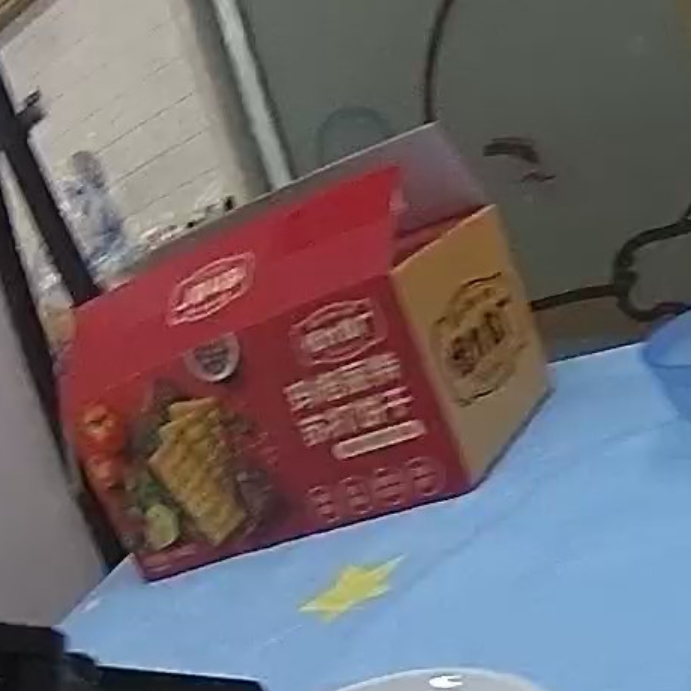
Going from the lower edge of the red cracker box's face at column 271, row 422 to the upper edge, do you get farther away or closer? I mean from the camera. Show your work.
Normal (right, down, forward): x=-0.46, y=0.34, z=-0.82
Result: closer
